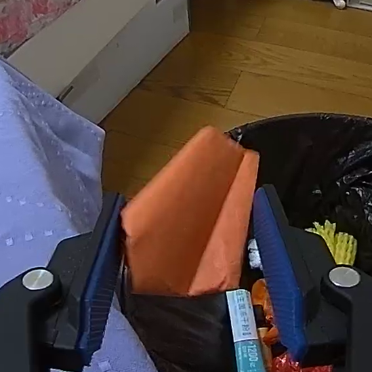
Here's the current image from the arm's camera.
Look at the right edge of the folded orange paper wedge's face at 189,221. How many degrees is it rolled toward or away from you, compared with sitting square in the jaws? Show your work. Normal (right, down, forward): (0.47, -0.29, -0.83)
Line between the fingertips: (1.00, 0.00, 0.01)
Result: away by 27 deg
